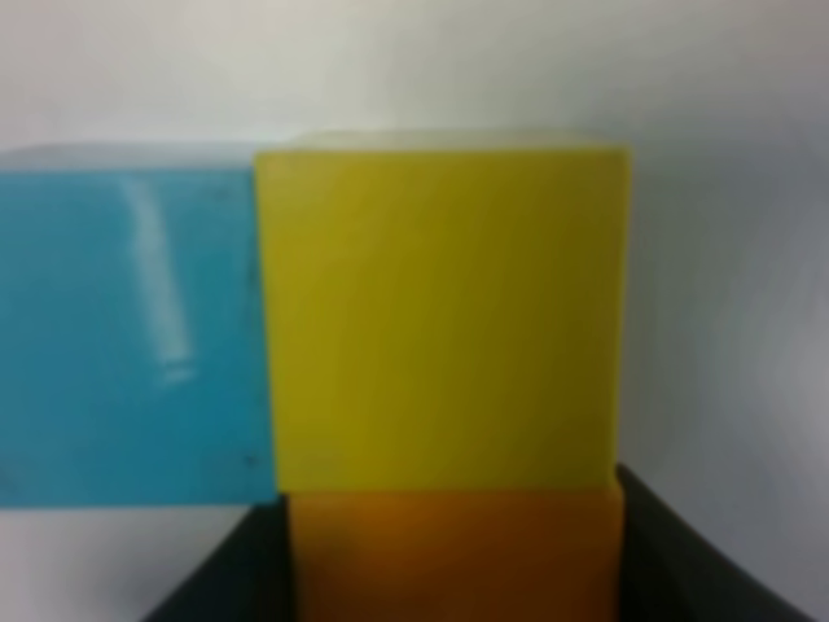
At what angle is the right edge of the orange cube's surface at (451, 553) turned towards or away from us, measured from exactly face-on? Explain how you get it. Normal (right, down, forward): (0.00, 0.31, -0.95)
Result: 3 deg away
